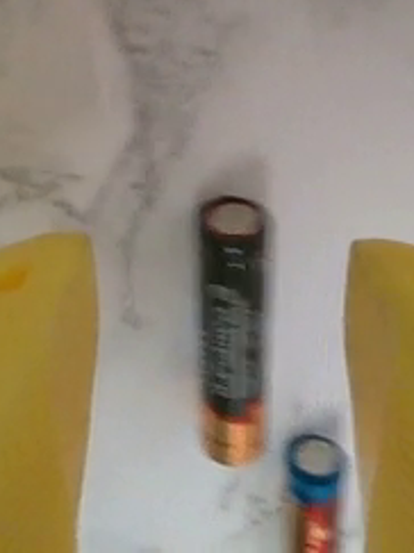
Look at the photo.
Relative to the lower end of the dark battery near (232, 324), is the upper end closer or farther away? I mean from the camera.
Closer.
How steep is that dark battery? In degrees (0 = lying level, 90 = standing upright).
2°.
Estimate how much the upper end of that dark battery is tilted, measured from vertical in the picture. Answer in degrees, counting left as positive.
0
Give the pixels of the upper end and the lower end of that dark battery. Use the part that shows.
(232, 196) and (231, 463)
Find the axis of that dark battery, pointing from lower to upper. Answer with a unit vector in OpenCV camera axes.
x=-0.01, y=-0.75, z=-0.66
